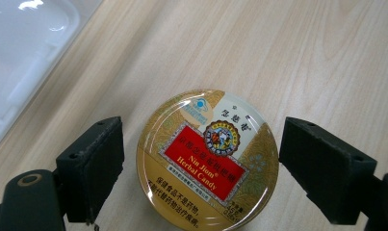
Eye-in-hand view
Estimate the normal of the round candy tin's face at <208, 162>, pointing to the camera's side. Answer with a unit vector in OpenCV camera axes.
x=0.07, y=-0.24, z=-0.97
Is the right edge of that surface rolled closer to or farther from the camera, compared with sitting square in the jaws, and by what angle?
Farther by 1 degree
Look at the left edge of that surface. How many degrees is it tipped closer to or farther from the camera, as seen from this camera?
Closer by 8 degrees
